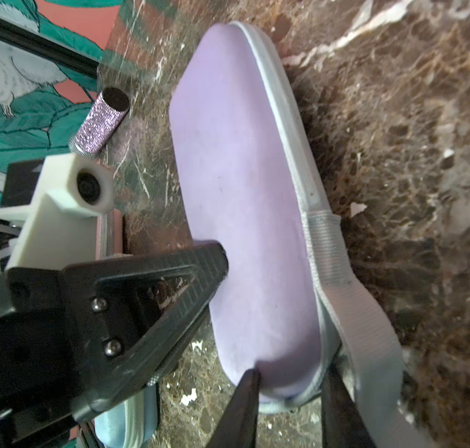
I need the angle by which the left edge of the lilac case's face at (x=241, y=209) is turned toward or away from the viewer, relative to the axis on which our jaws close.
Away by 42°
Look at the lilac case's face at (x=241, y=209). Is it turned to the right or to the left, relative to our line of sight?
Left
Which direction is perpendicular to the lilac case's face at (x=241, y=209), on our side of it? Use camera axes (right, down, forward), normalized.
[-0.82, 0.01, -0.58]
